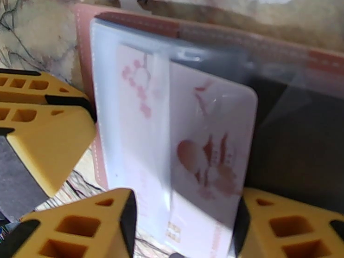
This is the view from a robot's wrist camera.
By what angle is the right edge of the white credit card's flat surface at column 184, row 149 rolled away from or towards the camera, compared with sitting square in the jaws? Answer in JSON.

{"direction": "towards", "degrees": 40}

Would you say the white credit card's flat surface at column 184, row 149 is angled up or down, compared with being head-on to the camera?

down

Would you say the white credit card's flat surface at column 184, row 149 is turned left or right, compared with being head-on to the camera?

left

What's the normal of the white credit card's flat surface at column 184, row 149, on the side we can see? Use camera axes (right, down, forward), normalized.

[-0.68, 0.35, -0.64]

